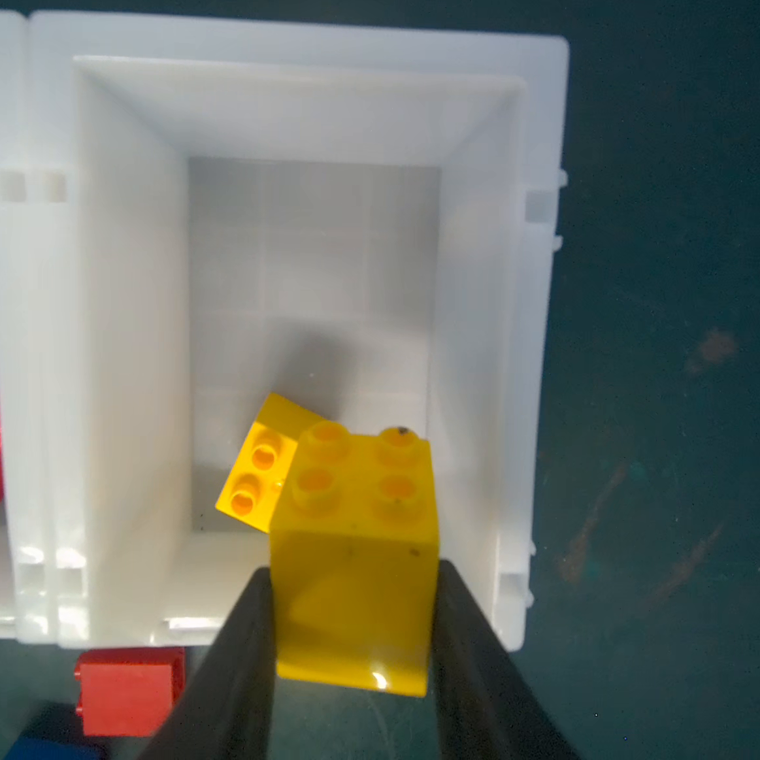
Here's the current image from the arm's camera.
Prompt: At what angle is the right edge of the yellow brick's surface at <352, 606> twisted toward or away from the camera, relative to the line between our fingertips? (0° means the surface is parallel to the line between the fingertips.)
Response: toward the camera by 5 degrees

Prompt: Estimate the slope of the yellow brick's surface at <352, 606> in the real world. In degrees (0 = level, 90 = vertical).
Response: 9 degrees

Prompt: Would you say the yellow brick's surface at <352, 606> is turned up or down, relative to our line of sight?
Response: down

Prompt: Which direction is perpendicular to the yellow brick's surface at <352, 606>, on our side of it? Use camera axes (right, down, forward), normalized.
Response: [0.00, 0.29, -0.96]

